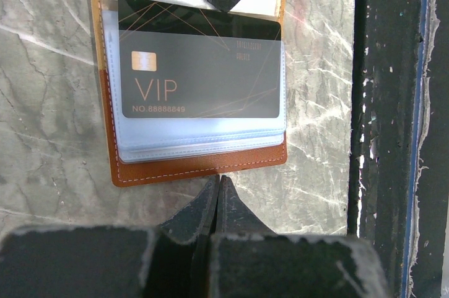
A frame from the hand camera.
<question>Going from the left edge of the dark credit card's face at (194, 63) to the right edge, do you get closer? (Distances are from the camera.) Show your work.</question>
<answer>Normal (right, down, forward): [0.38, 0.10, -0.92]
Result: no</answer>
